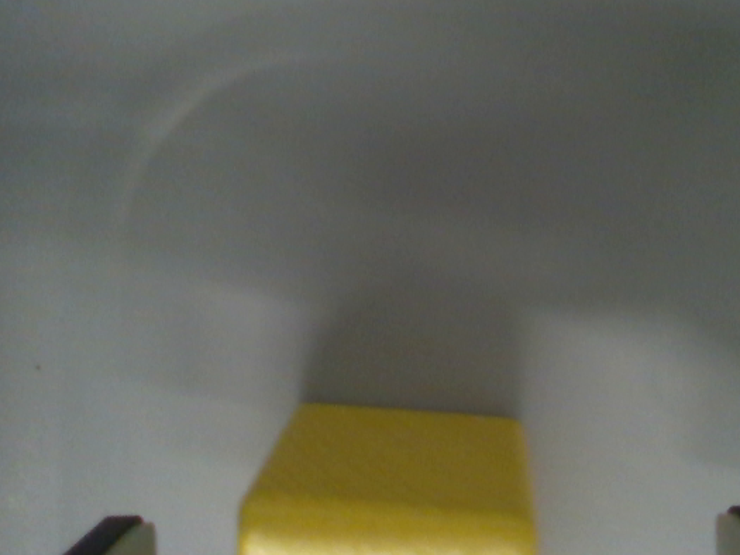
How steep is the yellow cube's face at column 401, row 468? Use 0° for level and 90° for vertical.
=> 88 degrees.
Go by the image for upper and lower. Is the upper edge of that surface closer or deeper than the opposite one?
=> Deeper.
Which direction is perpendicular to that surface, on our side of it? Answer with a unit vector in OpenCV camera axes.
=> [0.06, -0.98, -0.19]
